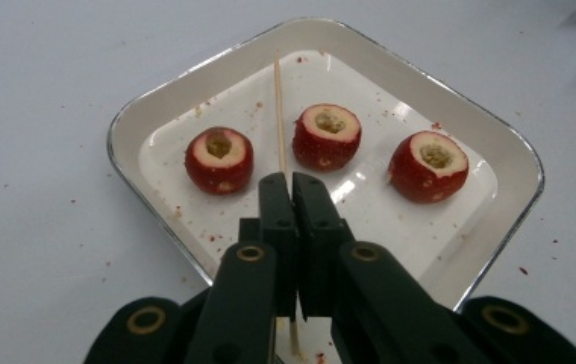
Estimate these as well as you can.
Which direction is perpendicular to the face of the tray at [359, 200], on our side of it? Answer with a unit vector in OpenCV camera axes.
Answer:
(0.14, -0.53, -0.84)
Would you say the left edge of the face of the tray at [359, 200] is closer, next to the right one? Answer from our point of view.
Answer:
Yes.
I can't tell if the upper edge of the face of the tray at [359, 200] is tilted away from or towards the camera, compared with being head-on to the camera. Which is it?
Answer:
Away.
